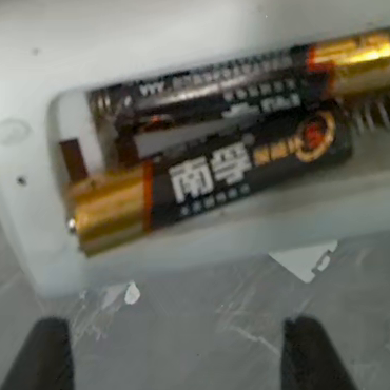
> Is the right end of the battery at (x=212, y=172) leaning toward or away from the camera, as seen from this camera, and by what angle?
toward the camera by 3°
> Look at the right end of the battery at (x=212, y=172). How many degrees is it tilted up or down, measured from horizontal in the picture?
up by 20°
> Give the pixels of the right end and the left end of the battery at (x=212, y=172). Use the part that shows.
(x=353, y=122) and (x=67, y=224)
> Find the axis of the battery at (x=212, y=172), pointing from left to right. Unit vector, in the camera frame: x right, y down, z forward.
x=0.95, y=-0.30, z=-0.07
